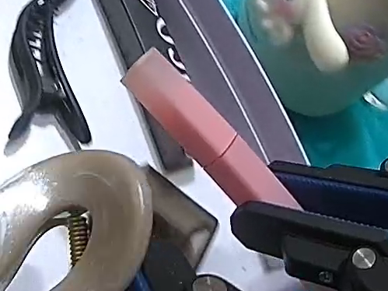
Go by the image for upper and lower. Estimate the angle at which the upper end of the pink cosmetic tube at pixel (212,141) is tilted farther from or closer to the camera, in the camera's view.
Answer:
8° closer.
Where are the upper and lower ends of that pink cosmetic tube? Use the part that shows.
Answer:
(133,64) and (287,221)
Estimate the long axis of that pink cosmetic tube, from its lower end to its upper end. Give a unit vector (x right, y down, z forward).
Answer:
[-0.71, -0.69, -0.11]
